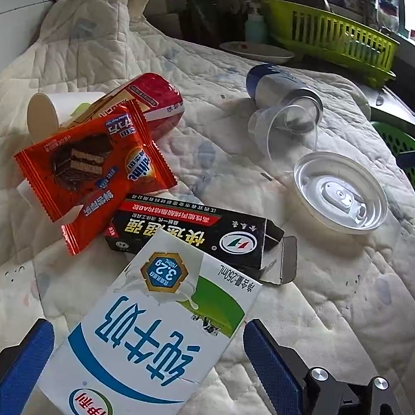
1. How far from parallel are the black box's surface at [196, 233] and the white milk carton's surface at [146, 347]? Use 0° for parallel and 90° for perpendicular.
3°
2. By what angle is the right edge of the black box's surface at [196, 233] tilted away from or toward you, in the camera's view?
0°
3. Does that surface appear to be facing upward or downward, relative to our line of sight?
up
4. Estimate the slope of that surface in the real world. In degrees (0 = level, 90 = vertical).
2°
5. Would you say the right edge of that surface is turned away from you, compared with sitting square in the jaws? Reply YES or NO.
NO
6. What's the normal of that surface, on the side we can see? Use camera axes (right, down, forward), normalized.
(0.03, -0.69, -0.72)
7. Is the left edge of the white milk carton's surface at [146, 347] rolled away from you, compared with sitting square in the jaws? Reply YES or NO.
YES
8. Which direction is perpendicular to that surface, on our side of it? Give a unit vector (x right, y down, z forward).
(0.04, -0.66, -0.75)
